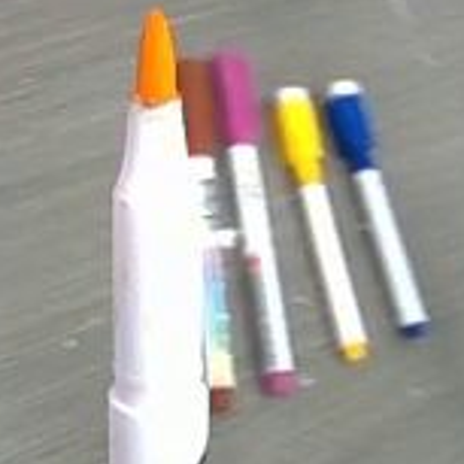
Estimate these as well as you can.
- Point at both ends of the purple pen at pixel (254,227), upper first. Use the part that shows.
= (226,51) and (281,396)
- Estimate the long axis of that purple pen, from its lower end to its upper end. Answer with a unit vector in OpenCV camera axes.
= (-0.15, -0.92, 0.36)
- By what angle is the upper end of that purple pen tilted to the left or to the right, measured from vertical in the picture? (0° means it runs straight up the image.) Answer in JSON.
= {"direction": "left", "degrees": 9}
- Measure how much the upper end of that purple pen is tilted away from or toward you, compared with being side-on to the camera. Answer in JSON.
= {"direction": "away", "degrees": 22}
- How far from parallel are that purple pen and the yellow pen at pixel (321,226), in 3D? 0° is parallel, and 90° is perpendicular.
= 7°
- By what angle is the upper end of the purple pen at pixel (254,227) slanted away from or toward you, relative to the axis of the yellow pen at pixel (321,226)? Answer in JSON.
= {"direction": "away", "degrees": 5}
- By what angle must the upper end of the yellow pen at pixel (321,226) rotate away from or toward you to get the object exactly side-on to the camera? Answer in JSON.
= {"turn": "toward", "degrees": 16}
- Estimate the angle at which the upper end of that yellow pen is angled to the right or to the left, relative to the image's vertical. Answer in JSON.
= {"direction": "left", "degrees": 14}
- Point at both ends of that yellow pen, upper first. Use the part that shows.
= (286,87) and (356,360)
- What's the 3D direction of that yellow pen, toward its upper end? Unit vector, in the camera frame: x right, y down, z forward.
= (-0.23, -0.93, 0.29)
